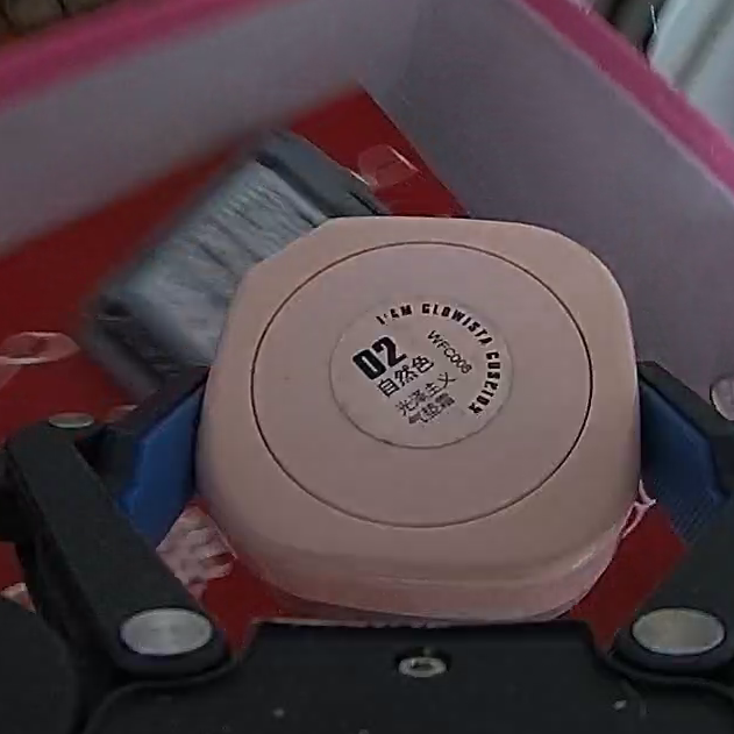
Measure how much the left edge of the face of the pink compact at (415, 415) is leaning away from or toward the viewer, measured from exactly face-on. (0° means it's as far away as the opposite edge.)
Away by 2°

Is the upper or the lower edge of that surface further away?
Upper

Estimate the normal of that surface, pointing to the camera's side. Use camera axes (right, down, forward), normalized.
x=-0.07, y=-0.47, z=-0.88

